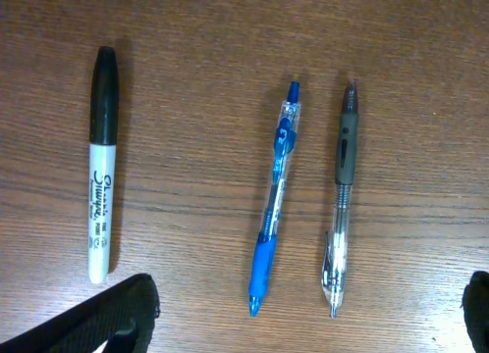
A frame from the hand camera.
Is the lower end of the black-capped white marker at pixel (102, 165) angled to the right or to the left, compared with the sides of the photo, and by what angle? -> 2 deg to the left
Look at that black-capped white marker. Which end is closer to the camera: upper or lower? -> The upper end
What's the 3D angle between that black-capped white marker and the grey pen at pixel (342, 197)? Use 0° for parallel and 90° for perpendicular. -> 6 deg
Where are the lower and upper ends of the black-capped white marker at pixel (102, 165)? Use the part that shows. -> (98, 283) and (106, 46)
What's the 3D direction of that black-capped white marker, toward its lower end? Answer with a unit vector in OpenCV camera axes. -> [-0.13, 0.96, 0.24]
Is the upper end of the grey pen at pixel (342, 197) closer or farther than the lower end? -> Closer
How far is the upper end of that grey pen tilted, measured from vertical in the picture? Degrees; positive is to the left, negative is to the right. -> -6
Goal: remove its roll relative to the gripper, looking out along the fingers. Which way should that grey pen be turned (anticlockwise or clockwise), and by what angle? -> Turn it 4 deg anticlockwise
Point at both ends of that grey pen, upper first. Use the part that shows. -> (353, 80) and (329, 317)
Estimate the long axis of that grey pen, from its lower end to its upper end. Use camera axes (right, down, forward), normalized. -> [0.02, -0.97, -0.25]
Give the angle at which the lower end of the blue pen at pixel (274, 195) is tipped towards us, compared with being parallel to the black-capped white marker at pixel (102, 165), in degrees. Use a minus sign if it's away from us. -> -1
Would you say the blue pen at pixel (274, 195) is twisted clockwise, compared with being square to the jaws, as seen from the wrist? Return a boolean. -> True
